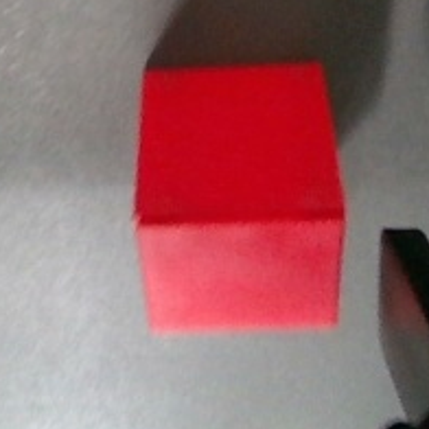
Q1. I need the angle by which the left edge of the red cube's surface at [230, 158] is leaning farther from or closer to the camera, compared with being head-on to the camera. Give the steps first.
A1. Normal (right, down, forward): [-0.05, -0.62, -0.78]
Result: 3° farther from the camera

